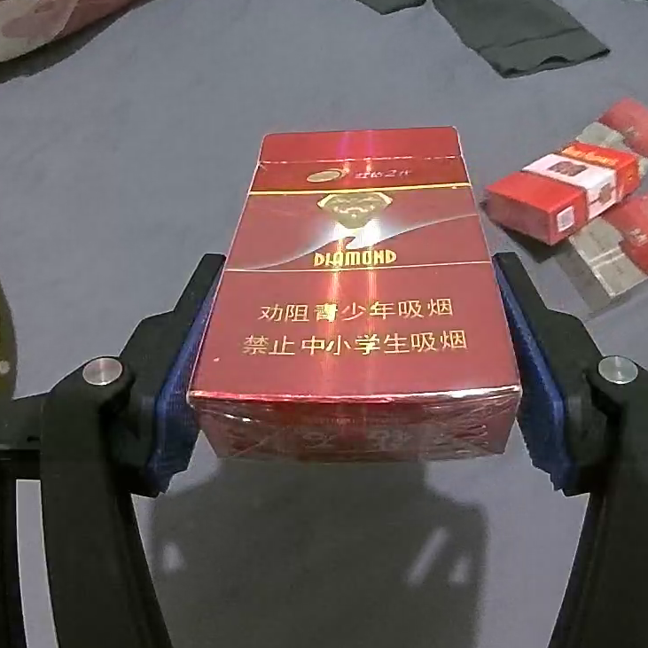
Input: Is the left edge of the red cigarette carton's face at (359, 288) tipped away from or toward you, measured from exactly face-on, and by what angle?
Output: away by 5°
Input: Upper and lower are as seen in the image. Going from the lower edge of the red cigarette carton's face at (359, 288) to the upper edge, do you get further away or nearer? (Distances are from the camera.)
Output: further away
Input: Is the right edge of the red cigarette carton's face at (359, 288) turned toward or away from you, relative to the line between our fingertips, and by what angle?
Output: toward by 4°
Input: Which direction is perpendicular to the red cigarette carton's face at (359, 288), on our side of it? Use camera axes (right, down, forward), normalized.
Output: x=-0.10, y=-0.65, z=-0.75
